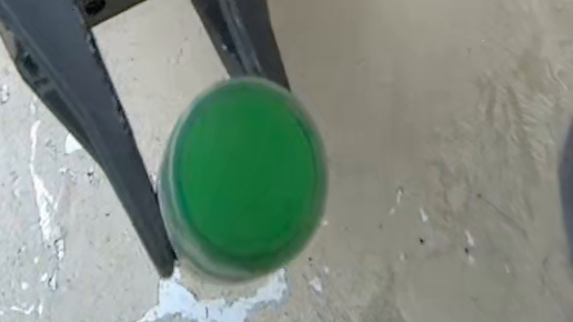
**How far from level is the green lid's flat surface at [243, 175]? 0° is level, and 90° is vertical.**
8°

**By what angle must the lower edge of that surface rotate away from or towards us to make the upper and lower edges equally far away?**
turn it away from us by 7°

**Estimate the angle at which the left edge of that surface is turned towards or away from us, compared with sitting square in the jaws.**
towards by 5°

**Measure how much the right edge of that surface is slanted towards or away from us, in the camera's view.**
away by 6°

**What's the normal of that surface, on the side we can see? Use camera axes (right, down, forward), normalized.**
(0.14, -0.13, -0.98)

